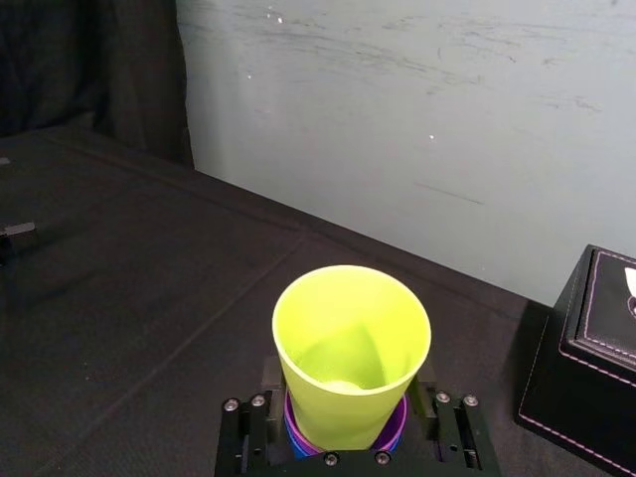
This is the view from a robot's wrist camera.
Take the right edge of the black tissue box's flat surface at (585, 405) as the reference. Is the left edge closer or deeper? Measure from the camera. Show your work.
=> Normal (right, down, forward): [-0.58, 0.48, -0.66]
Result: deeper
